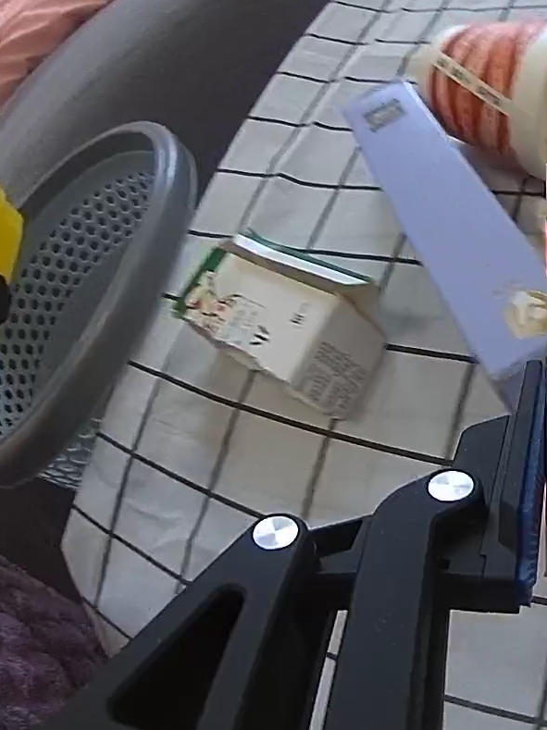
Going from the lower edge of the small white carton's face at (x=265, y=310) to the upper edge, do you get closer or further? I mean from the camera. further
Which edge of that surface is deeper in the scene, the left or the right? left
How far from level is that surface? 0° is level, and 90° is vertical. 1 degree
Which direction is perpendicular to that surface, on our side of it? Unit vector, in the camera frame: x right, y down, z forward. [-0.54, -0.41, -0.73]
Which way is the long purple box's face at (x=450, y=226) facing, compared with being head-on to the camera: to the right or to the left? left
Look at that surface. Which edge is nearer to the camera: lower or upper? lower
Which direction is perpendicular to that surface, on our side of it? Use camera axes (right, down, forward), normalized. [-0.54, -0.43, -0.73]
